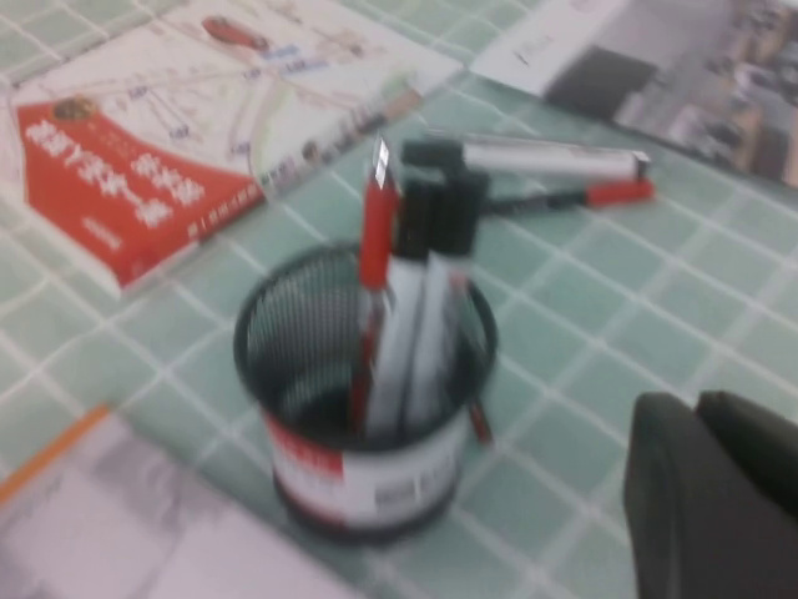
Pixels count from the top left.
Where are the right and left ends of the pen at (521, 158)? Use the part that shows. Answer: (648, 166) and (402, 151)
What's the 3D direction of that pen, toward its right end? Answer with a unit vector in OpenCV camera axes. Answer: [1.00, 0.07, -0.02]
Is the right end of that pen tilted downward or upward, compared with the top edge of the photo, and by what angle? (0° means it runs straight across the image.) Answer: downward by 3 deg
